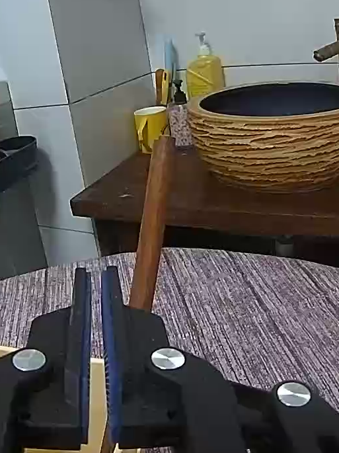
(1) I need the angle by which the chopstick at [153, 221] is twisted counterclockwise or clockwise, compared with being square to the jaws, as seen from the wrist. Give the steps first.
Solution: Ends: upper [164, 132]; lower [140, 310]
Axis, lower to upper (right, down, forward): [0.13, -0.98, -0.13]
Fingers: [-0.18, -0.37, 0.91]
Result: 7 degrees CW
